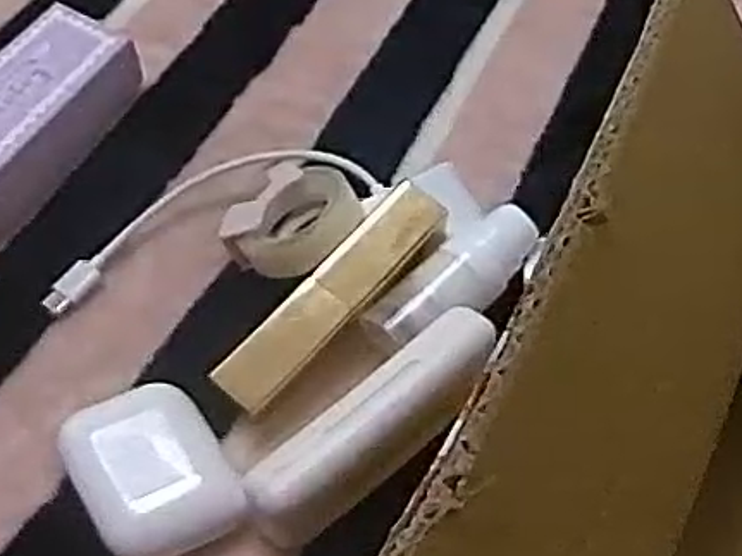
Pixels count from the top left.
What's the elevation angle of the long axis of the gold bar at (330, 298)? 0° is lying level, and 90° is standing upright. 10 degrees
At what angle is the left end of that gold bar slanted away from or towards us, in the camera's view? Towards us by 10 degrees
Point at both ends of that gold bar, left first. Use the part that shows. (226, 396) and (432, 196)
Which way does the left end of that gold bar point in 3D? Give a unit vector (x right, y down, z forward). (-0.67, 0.71, -0.22)
